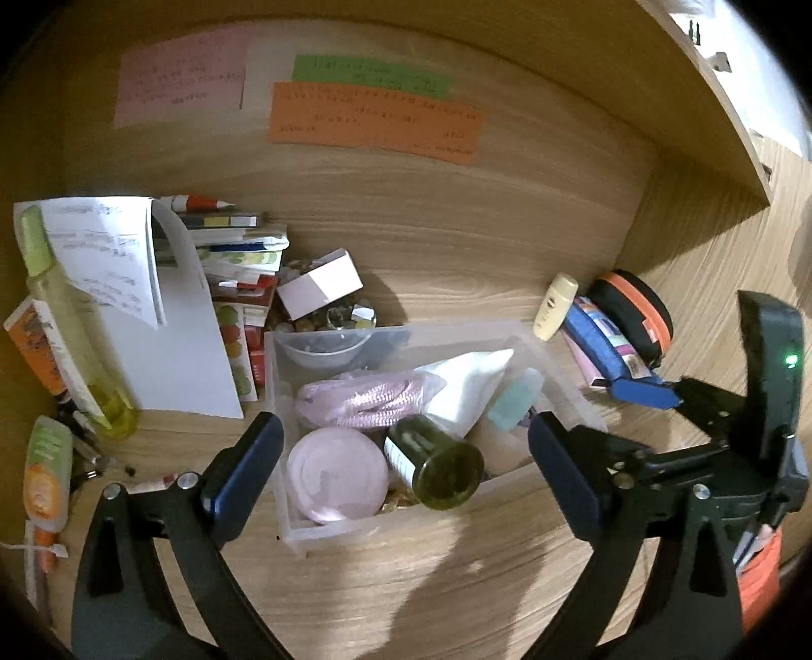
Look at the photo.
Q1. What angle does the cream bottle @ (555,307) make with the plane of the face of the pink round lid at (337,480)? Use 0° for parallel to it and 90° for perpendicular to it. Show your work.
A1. Ends: upper (570,275); lower (538,339)
Axis, lower to upper (right, down, forward): [0.18, -0.78, -0.61]
Other normal: [0.20, -0.58, -0.79]
Result: 75°

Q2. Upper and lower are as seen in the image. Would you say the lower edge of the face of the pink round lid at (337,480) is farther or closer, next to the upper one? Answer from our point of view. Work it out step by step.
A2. Normal (right, down, forward): [0.20, -0.58, -0.79]
Result: closer

